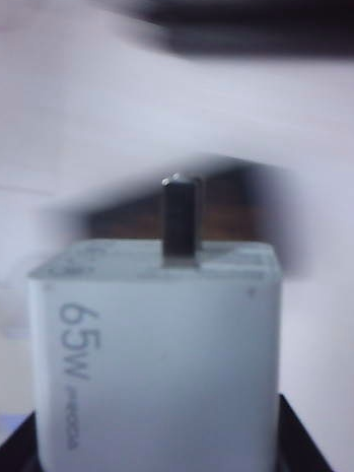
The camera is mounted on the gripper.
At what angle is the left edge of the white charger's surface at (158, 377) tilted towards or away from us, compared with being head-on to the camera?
5 degrees away from us
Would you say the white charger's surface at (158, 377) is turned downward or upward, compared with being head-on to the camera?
downward
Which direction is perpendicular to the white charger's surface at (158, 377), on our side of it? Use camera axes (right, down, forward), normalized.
x=-0.05, y=0.17, z=-0.99
